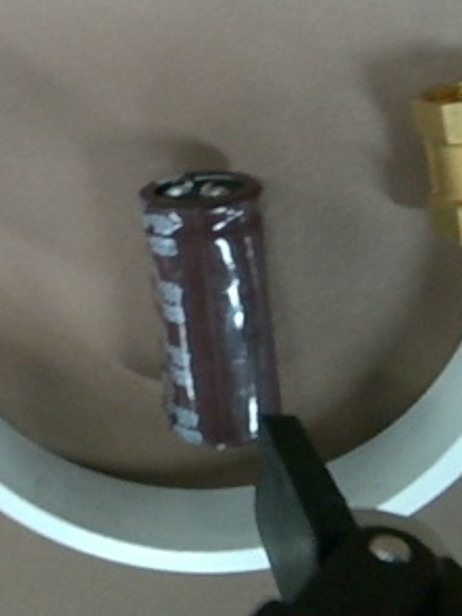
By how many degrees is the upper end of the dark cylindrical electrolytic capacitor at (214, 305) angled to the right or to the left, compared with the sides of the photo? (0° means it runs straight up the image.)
6 degrees left

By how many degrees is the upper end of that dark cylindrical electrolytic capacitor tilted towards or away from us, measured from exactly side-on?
22 degrees towards

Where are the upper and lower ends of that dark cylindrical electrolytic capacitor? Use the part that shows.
(200, 172) and (228, 446)

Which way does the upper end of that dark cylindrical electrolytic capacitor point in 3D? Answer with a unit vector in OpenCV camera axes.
x=-0.08, y=-0.92, z=-0.38

